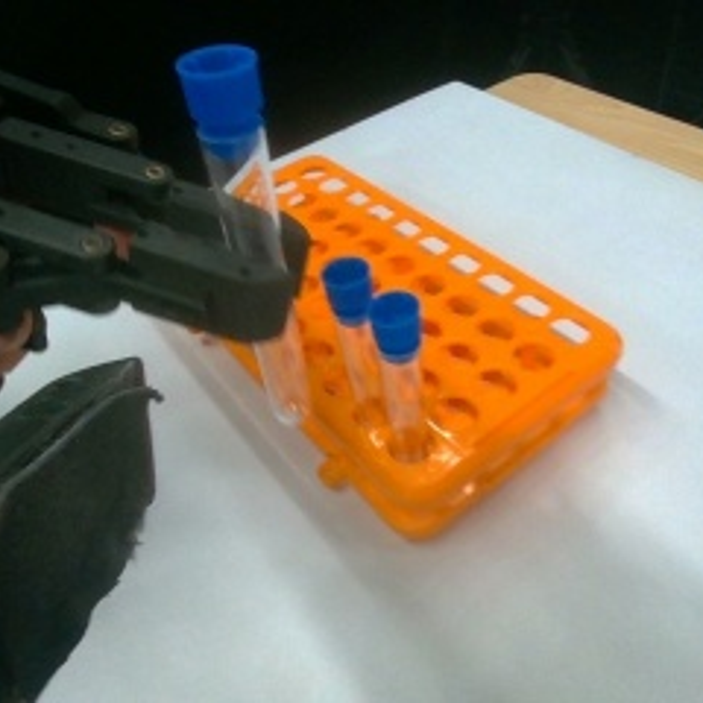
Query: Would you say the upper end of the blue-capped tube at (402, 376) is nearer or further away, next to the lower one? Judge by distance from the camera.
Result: nearer
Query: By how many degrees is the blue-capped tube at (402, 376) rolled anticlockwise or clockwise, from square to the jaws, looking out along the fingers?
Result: 7 degrees anticlockwise
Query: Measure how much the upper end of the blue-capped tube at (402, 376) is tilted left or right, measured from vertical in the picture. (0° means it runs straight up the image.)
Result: 6 degrees left
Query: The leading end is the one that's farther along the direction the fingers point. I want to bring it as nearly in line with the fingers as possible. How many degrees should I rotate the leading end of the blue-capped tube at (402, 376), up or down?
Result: turn it 59 degrees up
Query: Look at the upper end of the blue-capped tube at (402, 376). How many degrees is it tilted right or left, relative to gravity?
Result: 1 degree right
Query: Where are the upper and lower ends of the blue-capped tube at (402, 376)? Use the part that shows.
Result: (393, 291) and (411, 462)
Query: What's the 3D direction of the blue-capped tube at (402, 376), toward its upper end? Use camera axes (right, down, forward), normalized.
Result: [-0.13, -0.66, -0.74]
